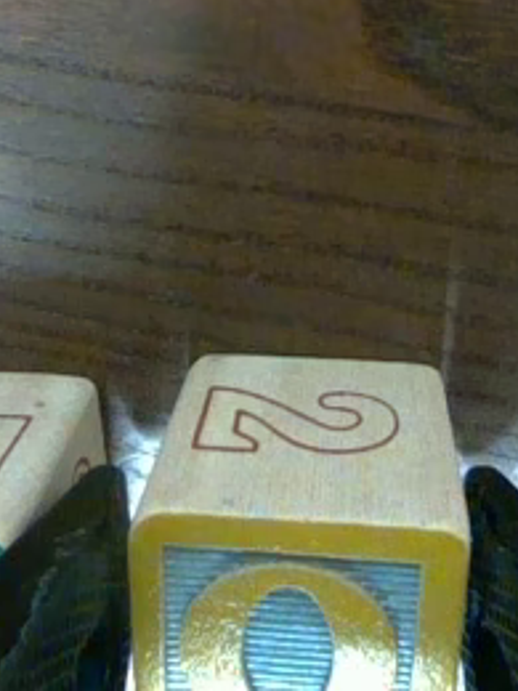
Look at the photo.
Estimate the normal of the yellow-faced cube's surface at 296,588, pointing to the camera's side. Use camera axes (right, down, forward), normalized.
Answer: x=-0.10, y=0.33, z=-0.94
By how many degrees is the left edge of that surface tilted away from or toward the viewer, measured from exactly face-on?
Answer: 4° away from the viewer
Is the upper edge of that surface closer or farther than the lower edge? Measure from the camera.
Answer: Closer
